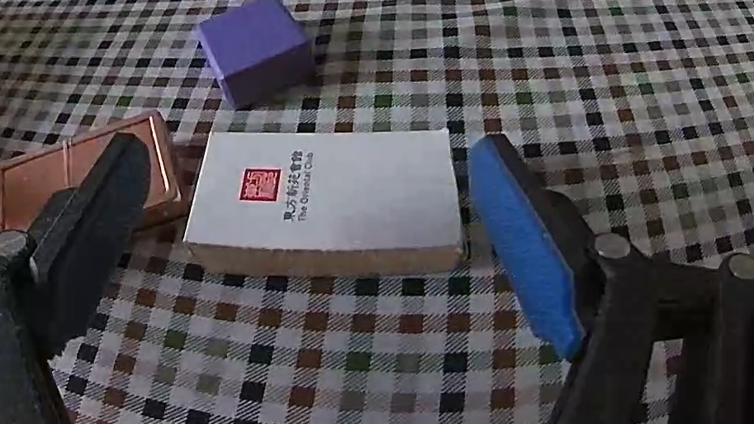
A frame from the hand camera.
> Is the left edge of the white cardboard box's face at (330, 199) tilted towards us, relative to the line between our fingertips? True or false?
false
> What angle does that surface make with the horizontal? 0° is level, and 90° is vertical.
0°
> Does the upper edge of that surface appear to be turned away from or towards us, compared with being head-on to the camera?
away
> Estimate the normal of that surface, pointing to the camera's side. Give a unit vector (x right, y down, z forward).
(-0.03, -0.45, -0.89)
